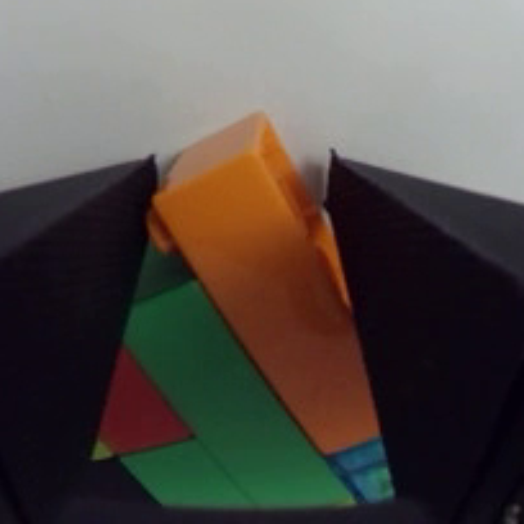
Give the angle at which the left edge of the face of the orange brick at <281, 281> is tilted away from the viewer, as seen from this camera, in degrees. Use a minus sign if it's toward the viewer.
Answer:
-6
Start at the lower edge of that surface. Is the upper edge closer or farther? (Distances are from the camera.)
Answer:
Closer
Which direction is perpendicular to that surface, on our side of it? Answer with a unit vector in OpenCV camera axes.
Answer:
(0.05, 0.51, -0.86)
